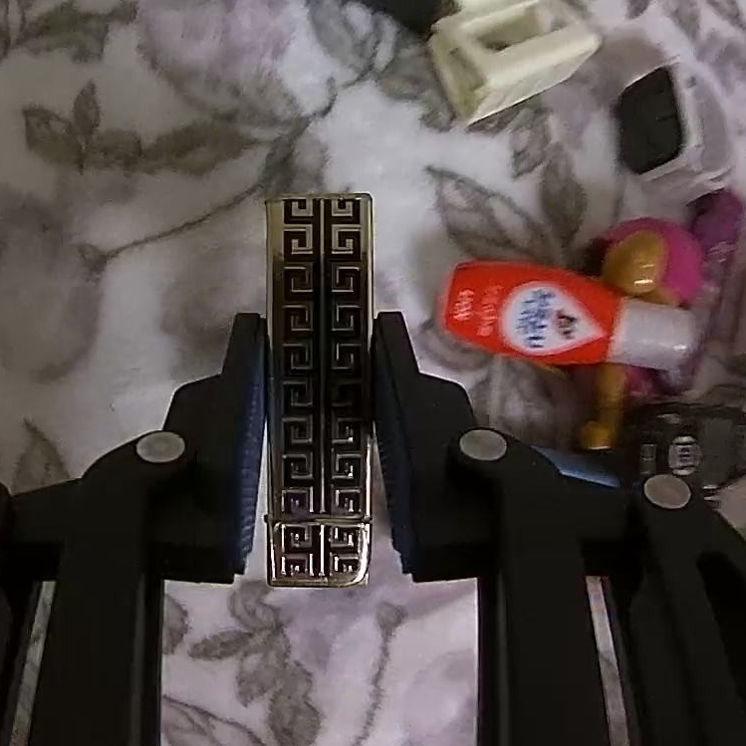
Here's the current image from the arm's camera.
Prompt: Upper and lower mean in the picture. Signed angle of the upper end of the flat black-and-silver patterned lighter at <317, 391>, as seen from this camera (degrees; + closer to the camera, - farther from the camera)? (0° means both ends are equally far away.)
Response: 6

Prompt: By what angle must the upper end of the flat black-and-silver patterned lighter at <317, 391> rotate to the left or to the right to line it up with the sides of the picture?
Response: turn it to the left by 1 deg

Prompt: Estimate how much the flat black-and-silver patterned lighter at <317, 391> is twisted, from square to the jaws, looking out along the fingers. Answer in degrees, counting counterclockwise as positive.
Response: -1

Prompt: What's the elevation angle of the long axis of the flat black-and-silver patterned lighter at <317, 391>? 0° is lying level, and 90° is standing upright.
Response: 5 deg

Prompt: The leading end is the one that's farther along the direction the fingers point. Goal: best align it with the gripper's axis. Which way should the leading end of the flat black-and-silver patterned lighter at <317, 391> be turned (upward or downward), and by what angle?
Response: turn it downward by 60 deg

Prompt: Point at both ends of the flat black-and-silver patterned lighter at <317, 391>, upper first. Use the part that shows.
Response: <320, 193> and <313, 587>

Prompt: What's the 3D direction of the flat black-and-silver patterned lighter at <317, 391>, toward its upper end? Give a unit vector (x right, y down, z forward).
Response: x=0.01, y=-1.00, z=-0.06

